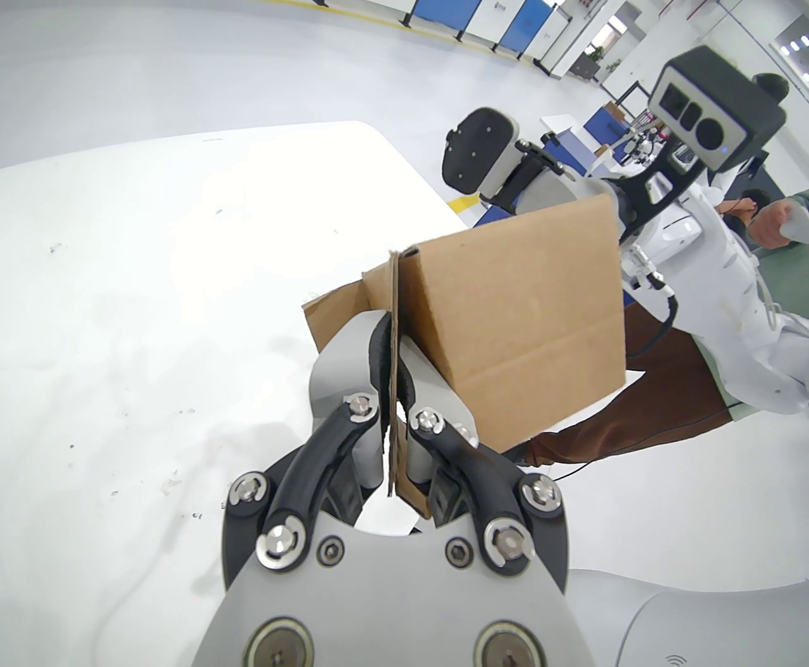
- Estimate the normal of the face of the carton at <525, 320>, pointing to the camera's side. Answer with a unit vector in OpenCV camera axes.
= (0.32, 0.15, -0.93)
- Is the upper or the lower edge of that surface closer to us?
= Upper.
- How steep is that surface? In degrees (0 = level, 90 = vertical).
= 38 degrees.
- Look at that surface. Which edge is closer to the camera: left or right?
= Left.
